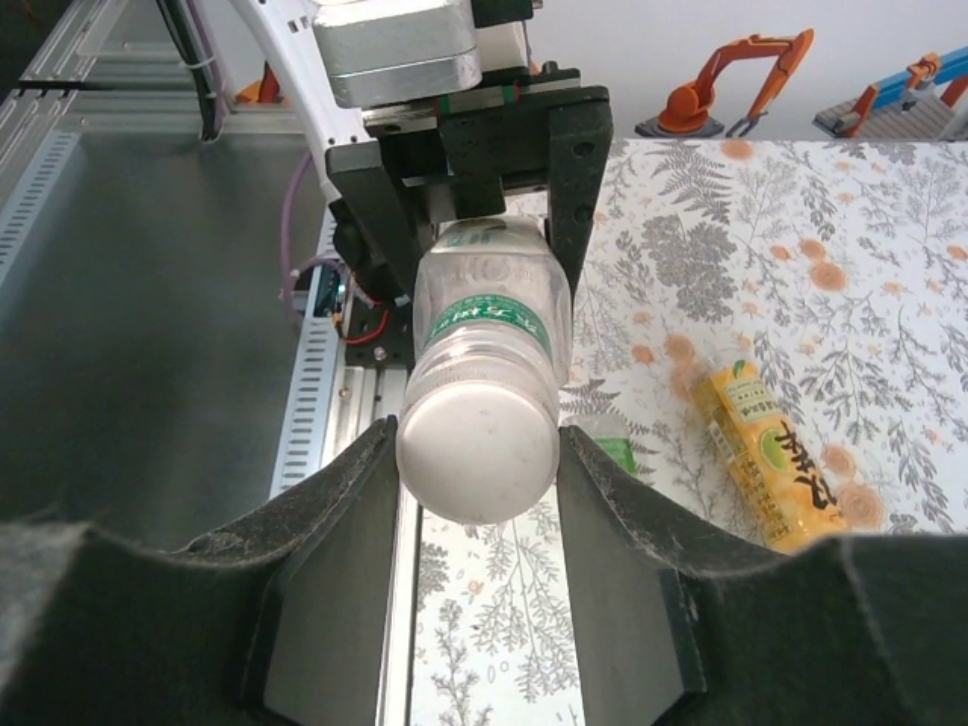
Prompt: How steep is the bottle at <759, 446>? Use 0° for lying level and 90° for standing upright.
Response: 1°

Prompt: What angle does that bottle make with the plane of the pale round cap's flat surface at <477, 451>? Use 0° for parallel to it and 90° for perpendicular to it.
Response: 46°

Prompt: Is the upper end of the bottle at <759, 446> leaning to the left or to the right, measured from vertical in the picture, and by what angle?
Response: 29° to the left

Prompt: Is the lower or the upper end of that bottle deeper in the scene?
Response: the upper end

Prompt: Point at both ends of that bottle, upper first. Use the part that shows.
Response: <710, 357> and <813, 543>

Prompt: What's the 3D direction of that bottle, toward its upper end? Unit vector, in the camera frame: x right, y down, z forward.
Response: [-0.28, -0.83, 0.49]

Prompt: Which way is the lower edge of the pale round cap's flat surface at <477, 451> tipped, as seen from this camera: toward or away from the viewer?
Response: away from the viewer

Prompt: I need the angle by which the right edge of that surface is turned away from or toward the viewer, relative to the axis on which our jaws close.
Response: 1° away from the viewer

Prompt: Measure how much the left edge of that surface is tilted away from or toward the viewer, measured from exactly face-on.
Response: 1° away from the viewer

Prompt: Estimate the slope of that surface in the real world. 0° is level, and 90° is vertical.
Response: 49°

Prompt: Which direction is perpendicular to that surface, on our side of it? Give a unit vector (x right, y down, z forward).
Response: [0.00, 0.30, -0.95]

